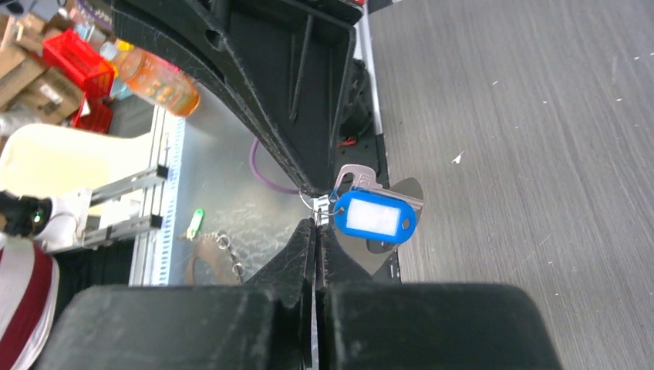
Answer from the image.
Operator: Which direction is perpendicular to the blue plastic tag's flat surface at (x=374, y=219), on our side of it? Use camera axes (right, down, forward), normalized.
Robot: x=0.41, y=0.01, z=-0.91
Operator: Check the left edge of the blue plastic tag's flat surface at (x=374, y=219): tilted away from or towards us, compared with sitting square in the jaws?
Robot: Towards
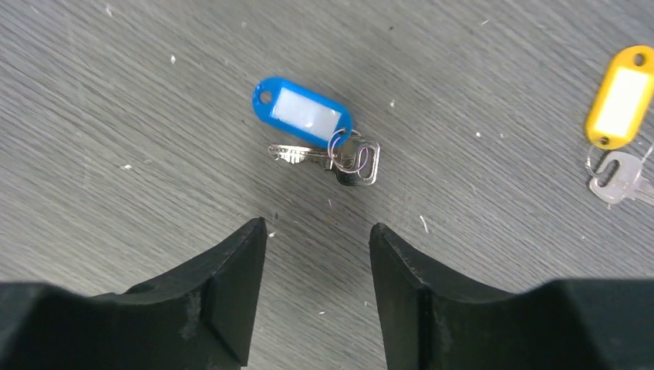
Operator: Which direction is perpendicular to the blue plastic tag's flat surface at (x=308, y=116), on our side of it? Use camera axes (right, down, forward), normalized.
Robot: x=0.04, y=0.16, z=-0.99
